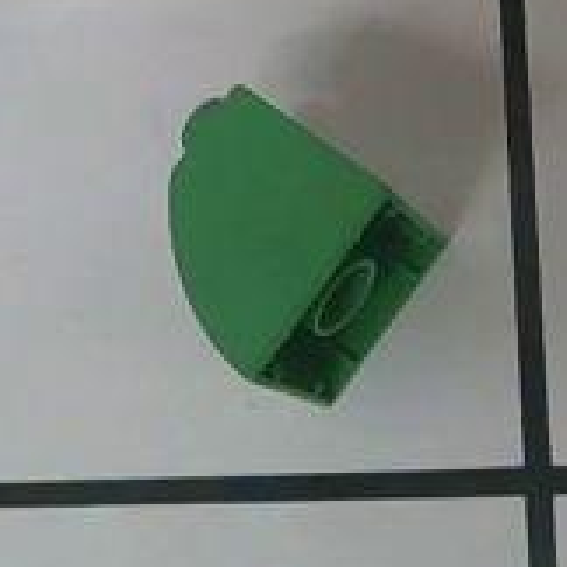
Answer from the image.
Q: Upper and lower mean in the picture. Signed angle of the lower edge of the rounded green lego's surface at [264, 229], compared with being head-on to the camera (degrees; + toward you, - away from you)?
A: 14
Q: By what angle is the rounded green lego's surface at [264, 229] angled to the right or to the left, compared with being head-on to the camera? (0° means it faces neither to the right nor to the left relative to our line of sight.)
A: 22 degrees left
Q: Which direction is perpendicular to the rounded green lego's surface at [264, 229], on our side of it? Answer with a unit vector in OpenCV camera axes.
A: [-0.35, -0.20, -0.92]
